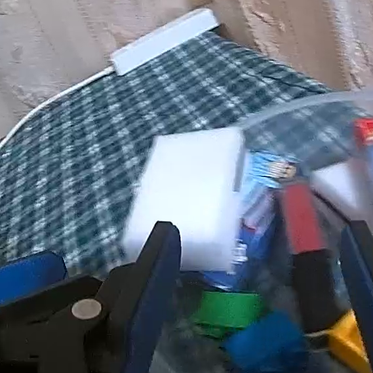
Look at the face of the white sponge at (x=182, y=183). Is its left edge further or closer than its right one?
further
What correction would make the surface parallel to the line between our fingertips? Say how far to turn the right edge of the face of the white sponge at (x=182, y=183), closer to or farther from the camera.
turn it 14 degrees farther from the camera
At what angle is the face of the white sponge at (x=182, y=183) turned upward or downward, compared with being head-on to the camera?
41 degrees upward
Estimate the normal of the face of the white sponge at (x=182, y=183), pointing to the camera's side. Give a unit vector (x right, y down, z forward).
x=-0.36, y=-0.61, z=-0.70
